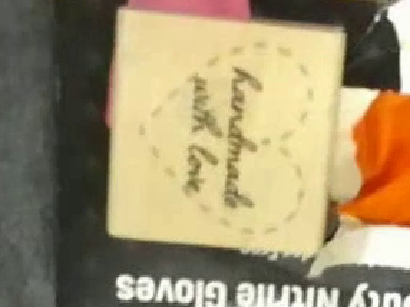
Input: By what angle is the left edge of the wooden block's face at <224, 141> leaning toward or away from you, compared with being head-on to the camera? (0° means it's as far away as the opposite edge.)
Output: 6° away from me
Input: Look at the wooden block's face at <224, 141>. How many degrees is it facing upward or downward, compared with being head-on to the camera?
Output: 8° downward
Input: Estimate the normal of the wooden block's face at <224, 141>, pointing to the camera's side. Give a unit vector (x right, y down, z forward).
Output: (-0.12, 0.14, -0.98)
